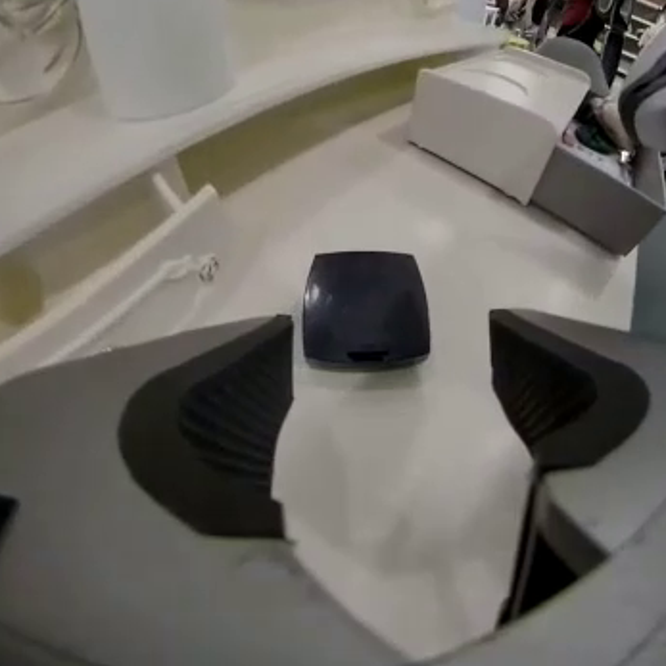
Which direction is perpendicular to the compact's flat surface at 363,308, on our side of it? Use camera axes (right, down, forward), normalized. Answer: (-0.06, -0.36, -0.93)
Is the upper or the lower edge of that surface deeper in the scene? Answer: upper
